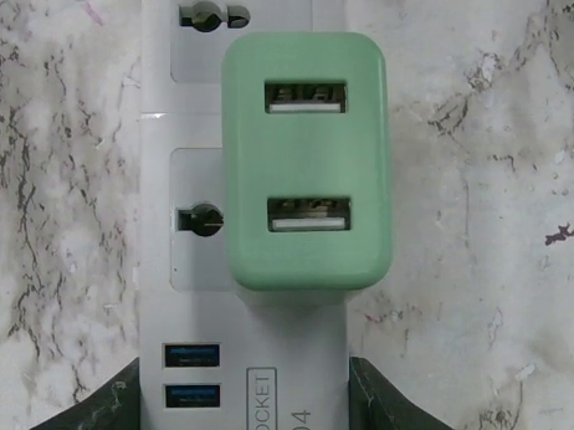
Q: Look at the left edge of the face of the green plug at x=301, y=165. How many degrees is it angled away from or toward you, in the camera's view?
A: toward me by 2°
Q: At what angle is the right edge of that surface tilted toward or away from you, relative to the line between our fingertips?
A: toward me by 1°
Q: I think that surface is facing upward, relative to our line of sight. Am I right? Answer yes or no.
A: yes
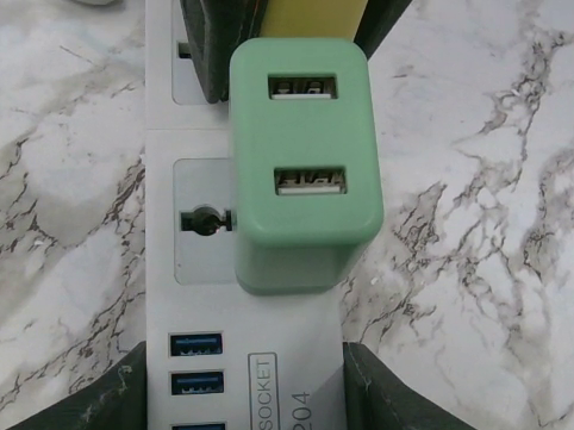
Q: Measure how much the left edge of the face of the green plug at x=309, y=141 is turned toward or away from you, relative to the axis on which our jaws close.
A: toward me by 4°
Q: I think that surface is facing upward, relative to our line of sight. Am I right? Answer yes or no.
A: yes
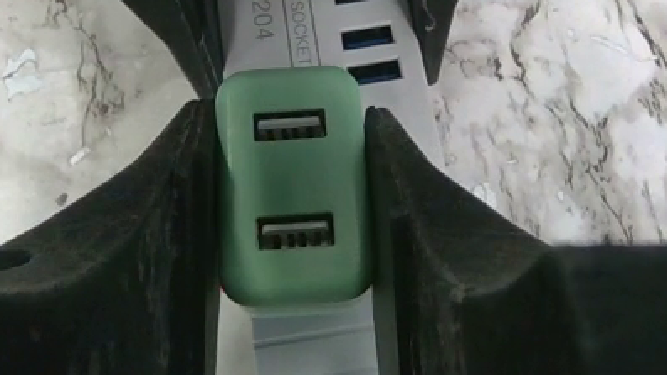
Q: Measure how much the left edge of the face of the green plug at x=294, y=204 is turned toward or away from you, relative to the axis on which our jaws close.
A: toward me by 1°
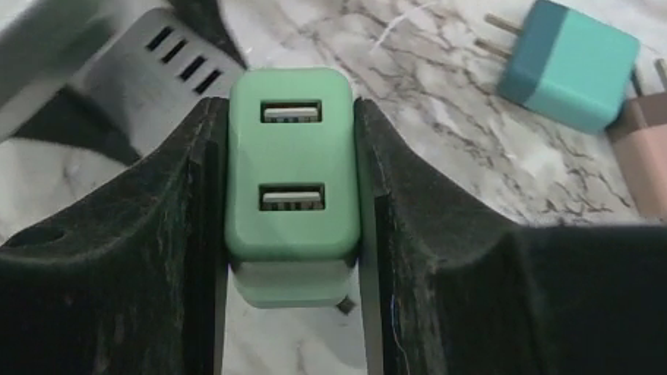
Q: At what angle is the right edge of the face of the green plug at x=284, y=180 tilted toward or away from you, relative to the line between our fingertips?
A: away from me by 1°
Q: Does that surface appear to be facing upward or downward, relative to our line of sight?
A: upward
